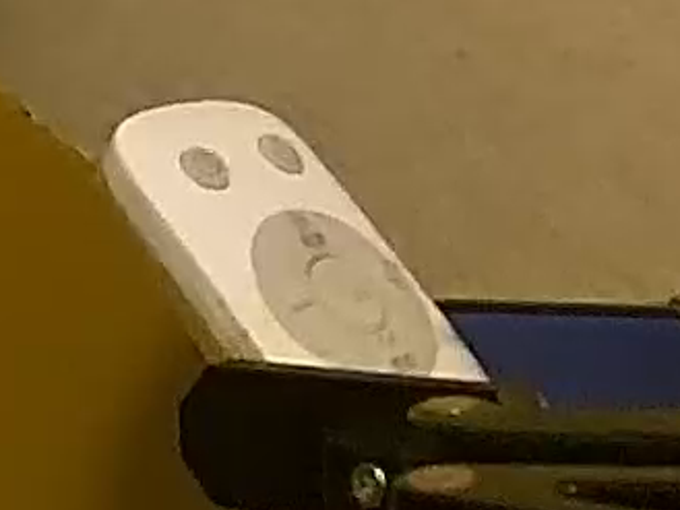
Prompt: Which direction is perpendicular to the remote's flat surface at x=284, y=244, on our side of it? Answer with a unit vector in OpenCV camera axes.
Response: (0.47, -0.65, -0.60)

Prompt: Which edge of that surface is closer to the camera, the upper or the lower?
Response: Lower

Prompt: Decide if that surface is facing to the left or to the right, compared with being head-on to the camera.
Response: Right

